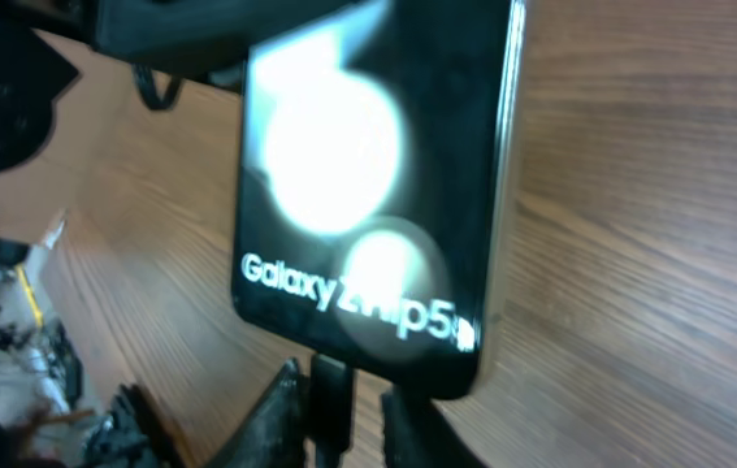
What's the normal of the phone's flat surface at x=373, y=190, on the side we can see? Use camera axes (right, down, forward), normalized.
x=-0.54, y=0.01, z=-0.84
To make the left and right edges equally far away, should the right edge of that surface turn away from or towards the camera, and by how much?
turn it away from the camera by 32°
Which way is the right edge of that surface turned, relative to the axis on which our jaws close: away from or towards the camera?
towards
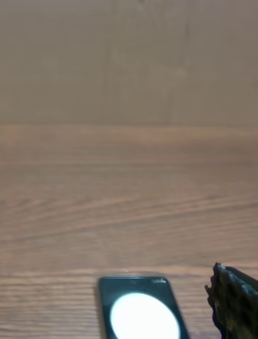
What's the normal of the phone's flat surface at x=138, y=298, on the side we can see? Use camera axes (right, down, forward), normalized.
x=0.14, y=-0.81, z=-0.56
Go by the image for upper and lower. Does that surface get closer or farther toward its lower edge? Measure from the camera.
closer
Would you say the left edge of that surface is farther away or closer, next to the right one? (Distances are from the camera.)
closer
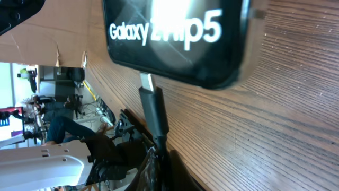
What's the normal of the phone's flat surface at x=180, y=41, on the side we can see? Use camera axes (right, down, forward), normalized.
x=-0.72, y=0.24, z=-0.65
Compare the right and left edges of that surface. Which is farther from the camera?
left
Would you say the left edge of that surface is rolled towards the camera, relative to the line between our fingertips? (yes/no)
no
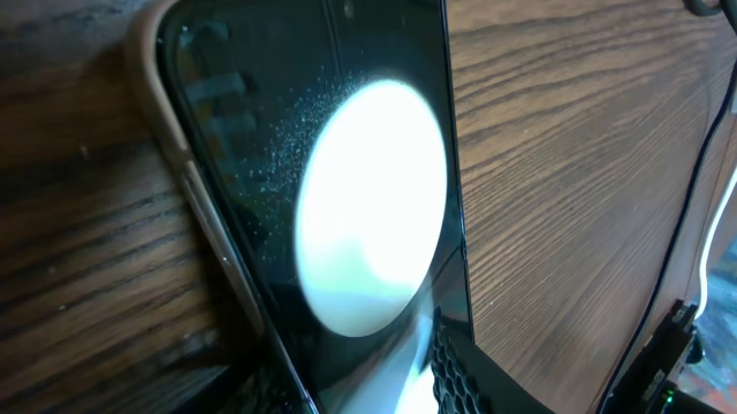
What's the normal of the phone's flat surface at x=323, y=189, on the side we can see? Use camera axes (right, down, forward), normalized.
x=0.61, y=0.20, z=-0.77
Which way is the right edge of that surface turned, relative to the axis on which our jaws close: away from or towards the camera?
away
